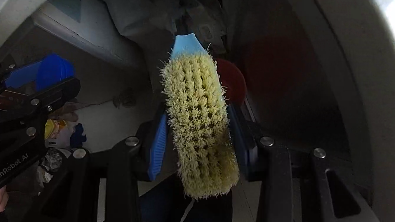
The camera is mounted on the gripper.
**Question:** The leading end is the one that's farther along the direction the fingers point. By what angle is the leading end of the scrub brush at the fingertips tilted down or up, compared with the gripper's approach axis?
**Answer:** up by 50 deg

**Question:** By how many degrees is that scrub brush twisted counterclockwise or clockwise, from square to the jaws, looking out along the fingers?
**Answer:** counterclockwise by 12 deg

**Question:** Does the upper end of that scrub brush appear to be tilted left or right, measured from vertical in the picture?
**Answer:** left

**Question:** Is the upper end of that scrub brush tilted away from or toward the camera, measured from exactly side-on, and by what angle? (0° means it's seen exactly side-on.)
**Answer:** away by 9 deg

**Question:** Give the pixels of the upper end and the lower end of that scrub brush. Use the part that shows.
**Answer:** (187,38) and (212,196)

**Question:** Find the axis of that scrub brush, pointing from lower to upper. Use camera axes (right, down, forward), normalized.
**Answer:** [-0.15, -0.97, 0.16]

